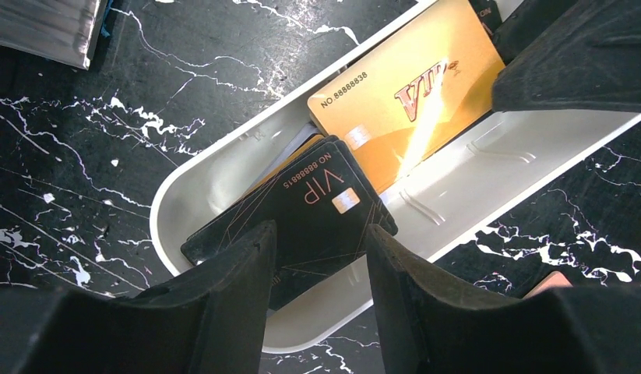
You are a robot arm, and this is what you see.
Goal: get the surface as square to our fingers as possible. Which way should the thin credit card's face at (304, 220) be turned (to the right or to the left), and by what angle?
Turn it 7° left.

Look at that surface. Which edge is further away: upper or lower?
Lower.

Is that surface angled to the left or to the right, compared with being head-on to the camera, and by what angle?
2° right.

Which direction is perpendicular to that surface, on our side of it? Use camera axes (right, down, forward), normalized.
(0.08, 0.18, -0.98)

